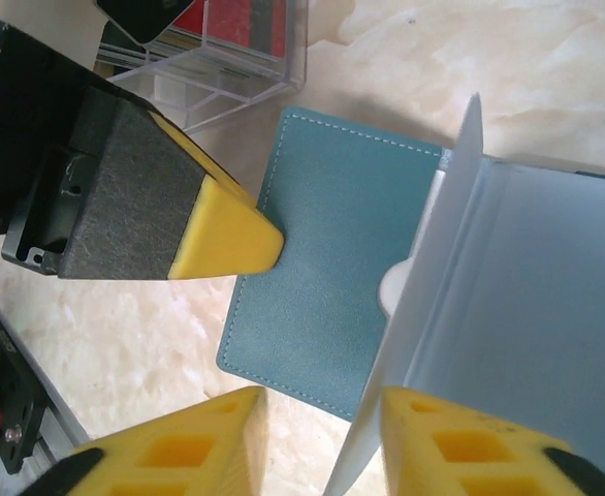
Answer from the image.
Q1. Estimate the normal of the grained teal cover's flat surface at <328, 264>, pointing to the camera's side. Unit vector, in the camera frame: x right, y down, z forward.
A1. [-0.37, -0.06, -0.93]

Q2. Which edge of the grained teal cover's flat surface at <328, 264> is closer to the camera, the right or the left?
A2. right

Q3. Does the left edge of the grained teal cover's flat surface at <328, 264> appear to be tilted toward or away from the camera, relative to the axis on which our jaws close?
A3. away

